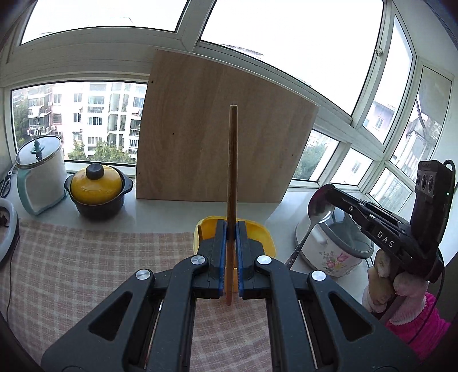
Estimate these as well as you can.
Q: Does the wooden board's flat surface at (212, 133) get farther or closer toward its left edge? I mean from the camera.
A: closer
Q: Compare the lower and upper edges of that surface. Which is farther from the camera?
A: lower
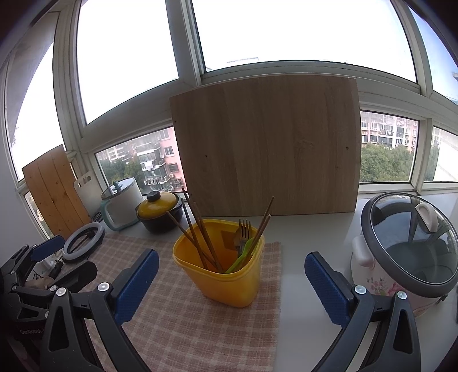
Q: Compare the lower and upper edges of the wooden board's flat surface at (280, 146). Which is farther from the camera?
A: lower
